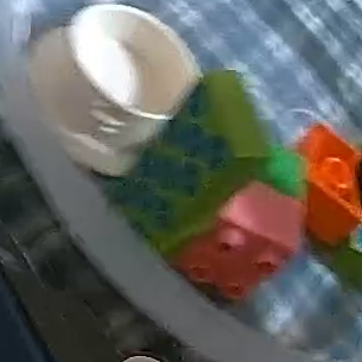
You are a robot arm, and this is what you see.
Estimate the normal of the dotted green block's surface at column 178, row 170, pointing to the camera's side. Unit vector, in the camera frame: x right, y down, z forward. [-0.79, 0.02, -0.61]
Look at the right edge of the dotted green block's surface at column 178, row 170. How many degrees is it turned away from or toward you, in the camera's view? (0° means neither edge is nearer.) 53° toward me
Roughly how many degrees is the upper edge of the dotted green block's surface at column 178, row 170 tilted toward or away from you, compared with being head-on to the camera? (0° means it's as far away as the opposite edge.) 1° toward me
